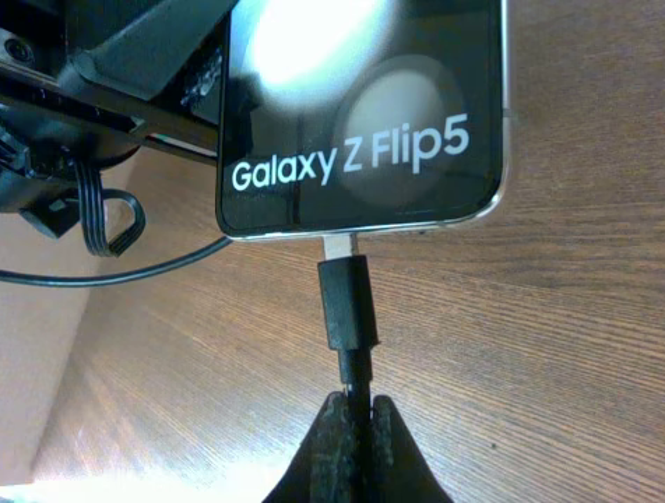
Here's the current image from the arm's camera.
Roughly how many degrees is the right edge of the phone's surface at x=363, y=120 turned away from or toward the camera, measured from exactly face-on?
33 degrees toward the camera

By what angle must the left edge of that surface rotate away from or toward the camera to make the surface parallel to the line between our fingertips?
turn it 31 degrees toward the camera

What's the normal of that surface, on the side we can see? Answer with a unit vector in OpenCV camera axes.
[-0.58, -0.07, -0.81]

